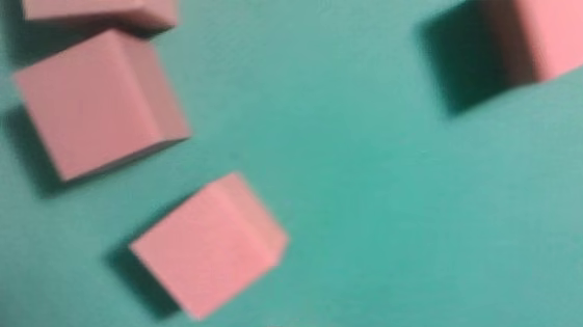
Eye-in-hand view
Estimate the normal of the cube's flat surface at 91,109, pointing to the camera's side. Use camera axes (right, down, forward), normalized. (-0.06, 0.11, -0.99)
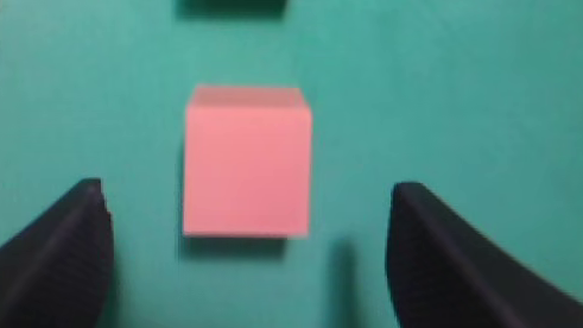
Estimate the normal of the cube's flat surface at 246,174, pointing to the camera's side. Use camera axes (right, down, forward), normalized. (0.07, 0.28, -0.96)
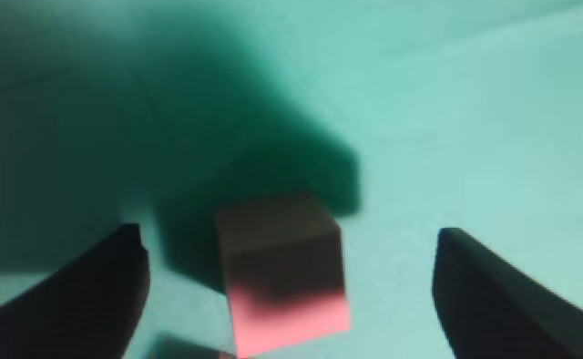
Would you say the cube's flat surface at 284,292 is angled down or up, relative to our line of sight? Down.
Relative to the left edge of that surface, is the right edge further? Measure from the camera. Yes.
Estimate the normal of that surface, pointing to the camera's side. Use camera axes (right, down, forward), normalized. (0.26, 0.30, -0.92)
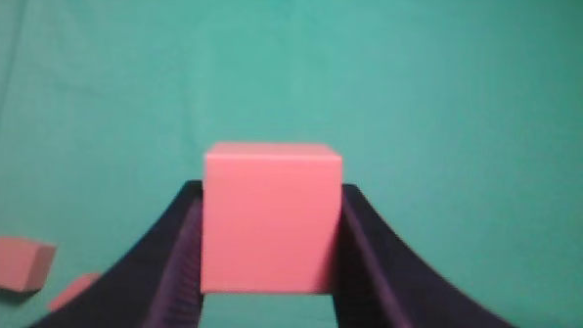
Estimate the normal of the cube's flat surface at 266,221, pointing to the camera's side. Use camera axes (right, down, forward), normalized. (0.06, 0.13, -0.99)
